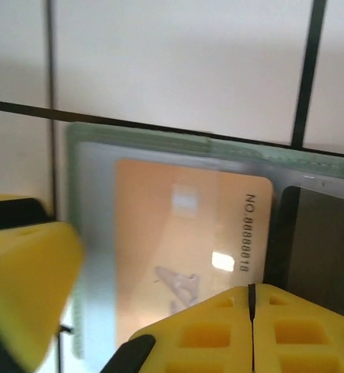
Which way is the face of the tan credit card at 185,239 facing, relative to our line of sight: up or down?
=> down
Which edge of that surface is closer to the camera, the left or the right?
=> the right edge
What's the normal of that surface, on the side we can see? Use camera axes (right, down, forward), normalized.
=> [-0.55, 0.15, -0.82]
